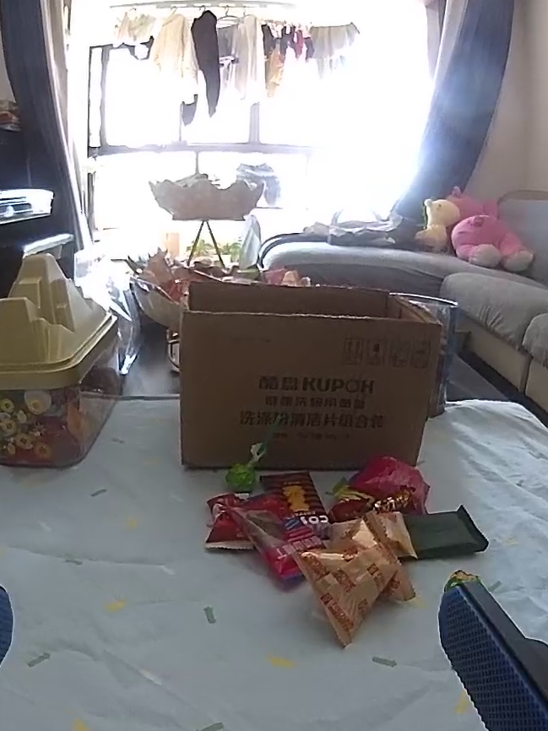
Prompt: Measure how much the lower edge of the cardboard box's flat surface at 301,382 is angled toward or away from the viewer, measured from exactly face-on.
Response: away by 22 degrees

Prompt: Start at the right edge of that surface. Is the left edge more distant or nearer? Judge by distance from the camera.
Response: nearer

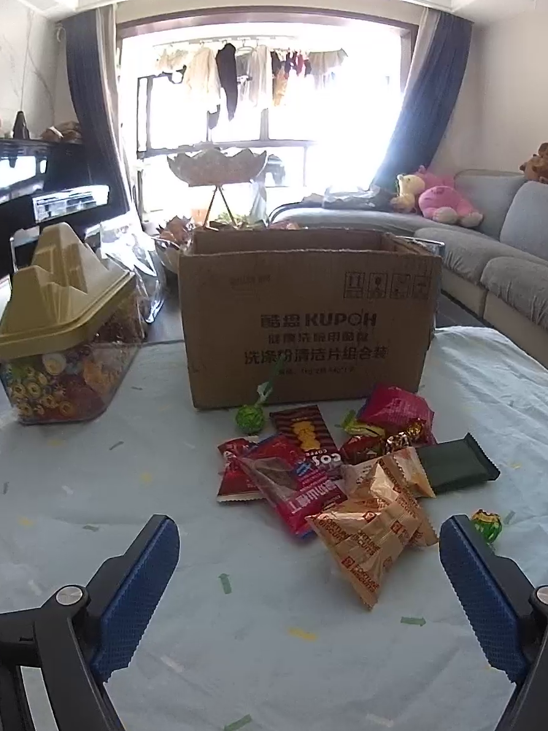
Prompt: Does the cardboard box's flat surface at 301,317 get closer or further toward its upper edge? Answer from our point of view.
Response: closer

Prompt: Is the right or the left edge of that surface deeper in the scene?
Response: right

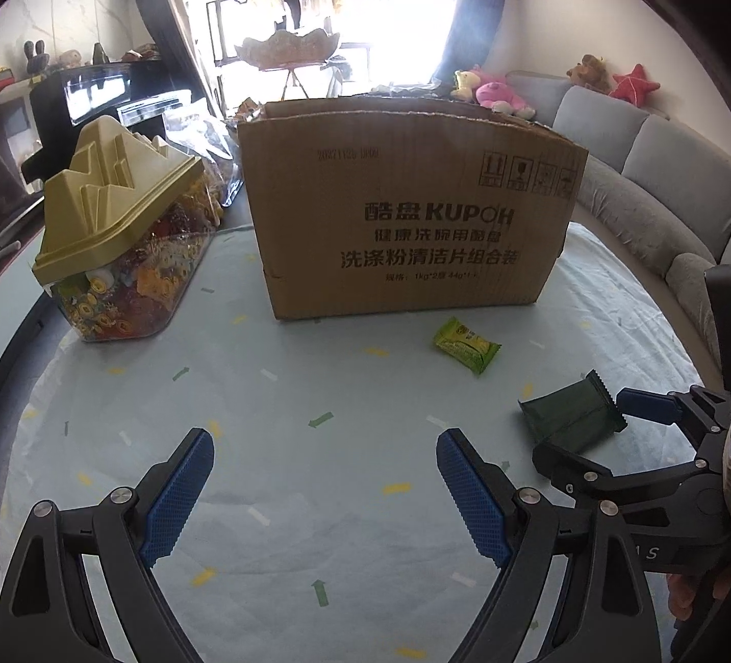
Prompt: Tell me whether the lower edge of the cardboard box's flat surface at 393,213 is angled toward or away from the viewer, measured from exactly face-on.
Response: away

